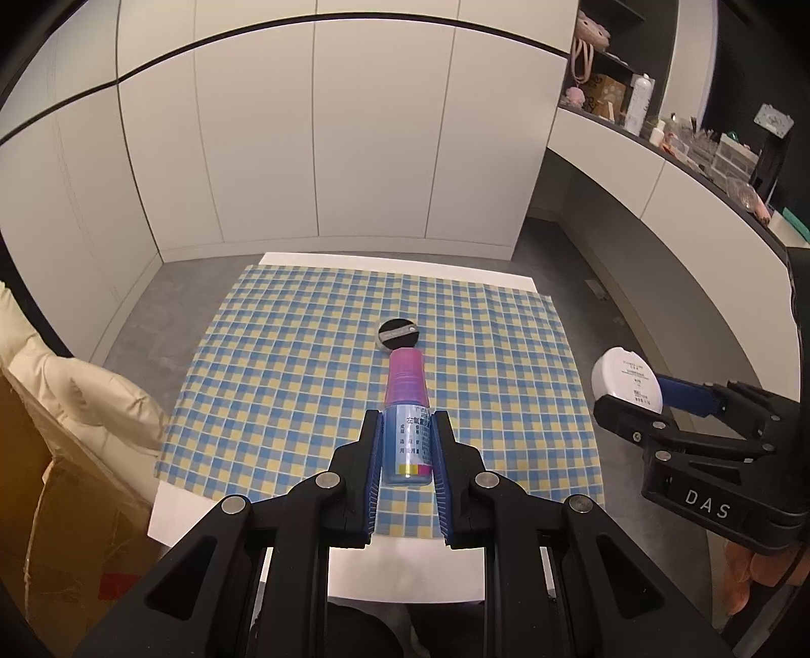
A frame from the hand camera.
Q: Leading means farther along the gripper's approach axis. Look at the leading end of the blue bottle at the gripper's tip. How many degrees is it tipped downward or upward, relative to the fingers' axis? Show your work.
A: Ends: upper (407, 347); lower (406, 484)
Axis, lower to upper (right, down, forward): [0.01, -0.71, 0.71]
Fingers: [-0.02, -0.22, 0.97]
Result: upward by 32°
